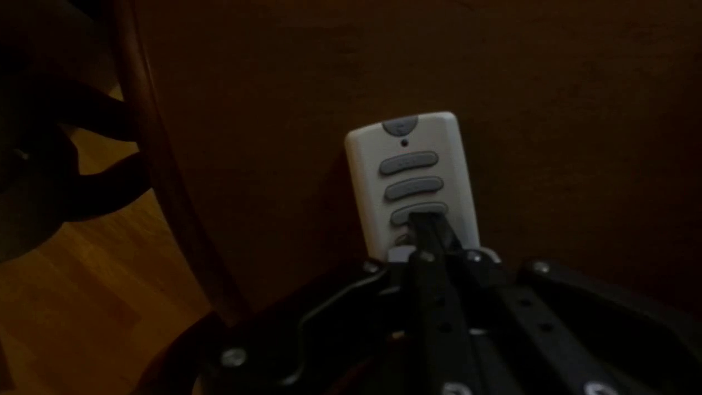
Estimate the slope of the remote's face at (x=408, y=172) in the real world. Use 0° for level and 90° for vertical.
7 degrees.

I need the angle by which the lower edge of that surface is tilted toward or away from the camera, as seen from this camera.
Toward by 5 degrees.

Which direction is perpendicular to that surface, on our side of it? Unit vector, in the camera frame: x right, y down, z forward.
[-0.02, -0.03, -1.00]

